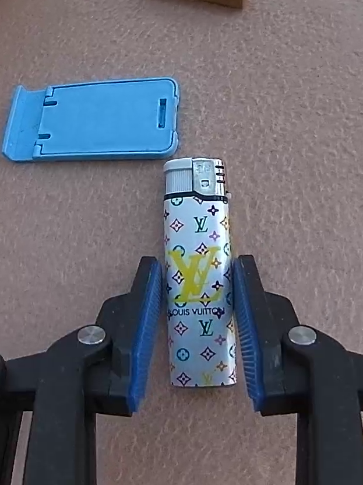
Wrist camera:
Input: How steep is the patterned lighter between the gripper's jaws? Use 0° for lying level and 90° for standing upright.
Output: 4 degrees.
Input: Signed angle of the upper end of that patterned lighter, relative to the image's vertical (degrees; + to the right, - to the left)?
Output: -2
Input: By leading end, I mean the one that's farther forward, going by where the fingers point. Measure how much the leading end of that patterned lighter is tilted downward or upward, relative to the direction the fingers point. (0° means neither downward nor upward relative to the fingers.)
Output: Up by 60 degrees.
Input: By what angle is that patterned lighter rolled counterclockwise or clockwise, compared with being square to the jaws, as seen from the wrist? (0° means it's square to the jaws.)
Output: CCW by 3 degrees.
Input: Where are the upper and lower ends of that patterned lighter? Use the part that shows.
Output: (193, 157) and (203, 387)
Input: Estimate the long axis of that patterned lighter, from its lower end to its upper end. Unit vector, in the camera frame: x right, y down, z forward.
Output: (-0.03, -1.00, 0.08)
